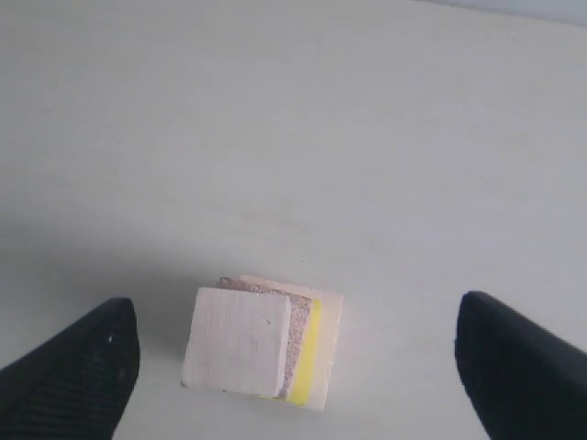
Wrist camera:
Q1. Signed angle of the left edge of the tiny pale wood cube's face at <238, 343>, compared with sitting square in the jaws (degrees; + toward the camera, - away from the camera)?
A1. -5

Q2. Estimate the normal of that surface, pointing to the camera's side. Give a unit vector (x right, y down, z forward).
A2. (-0.06, -0.25, -0.97)

